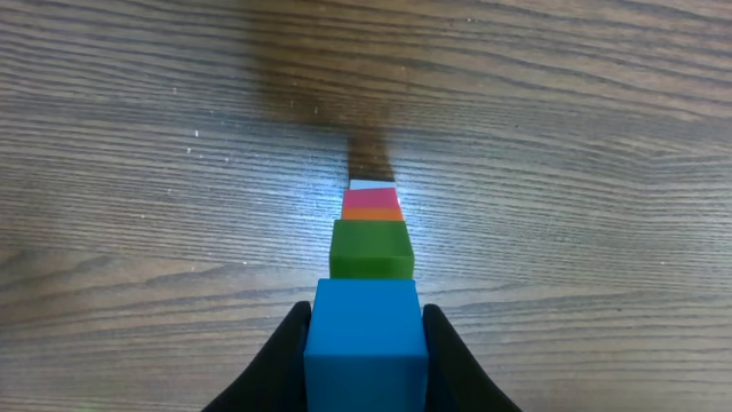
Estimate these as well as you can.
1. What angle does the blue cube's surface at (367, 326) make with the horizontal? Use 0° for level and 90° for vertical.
82 degrees.
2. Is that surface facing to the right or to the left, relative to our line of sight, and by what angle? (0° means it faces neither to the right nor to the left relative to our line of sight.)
1 degree to the right.
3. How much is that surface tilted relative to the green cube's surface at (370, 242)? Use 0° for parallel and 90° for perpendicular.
3 degrees.
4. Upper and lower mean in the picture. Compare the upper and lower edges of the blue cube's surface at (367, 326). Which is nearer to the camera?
The lower edge.
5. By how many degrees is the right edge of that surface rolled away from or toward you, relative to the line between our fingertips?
1 degree toward me.
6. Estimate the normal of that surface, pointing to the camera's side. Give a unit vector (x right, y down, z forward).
[0.01, -0.88, -0.48]
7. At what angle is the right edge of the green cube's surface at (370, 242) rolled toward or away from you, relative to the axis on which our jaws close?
1 degree toward me.
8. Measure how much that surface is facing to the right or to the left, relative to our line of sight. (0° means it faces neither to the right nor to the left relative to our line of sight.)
1 degree to the right.
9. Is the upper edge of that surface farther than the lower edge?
Yes.
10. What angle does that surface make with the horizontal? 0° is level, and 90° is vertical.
85 degrees.
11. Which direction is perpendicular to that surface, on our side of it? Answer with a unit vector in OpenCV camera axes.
[0.01, -0.90, -0.43]
